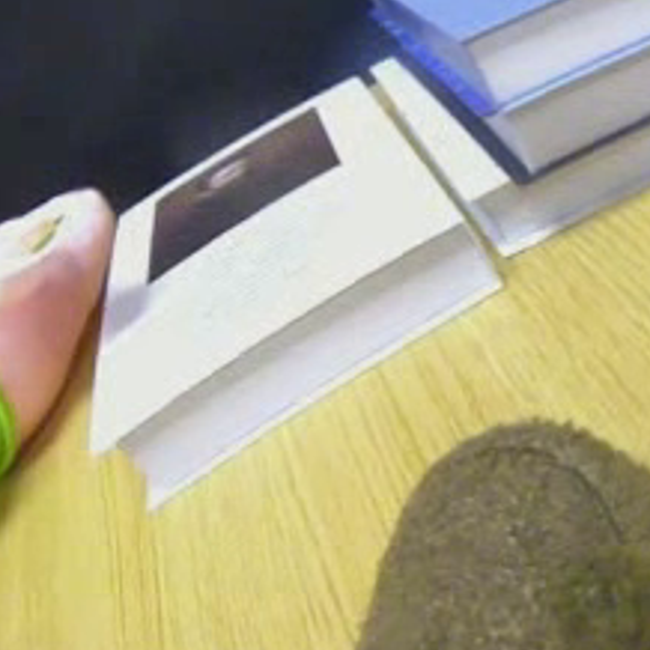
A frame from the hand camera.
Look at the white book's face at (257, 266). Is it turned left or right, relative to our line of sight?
left
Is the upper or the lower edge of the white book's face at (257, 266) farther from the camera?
upper
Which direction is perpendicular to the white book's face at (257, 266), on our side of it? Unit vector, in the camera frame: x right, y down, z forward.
x=-0.52, y=-0.70, z=-0.48
